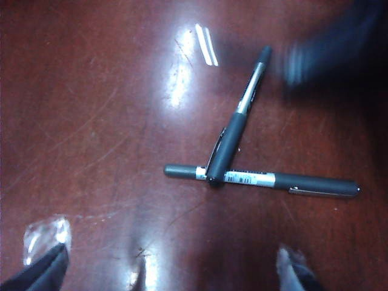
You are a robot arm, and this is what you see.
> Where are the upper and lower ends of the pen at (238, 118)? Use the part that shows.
(269, 46) and (210, 184)
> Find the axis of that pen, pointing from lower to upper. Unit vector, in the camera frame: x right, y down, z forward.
(0.40, -0.81, 0.44)
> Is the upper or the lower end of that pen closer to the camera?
the lower end
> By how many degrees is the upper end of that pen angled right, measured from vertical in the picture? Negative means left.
23
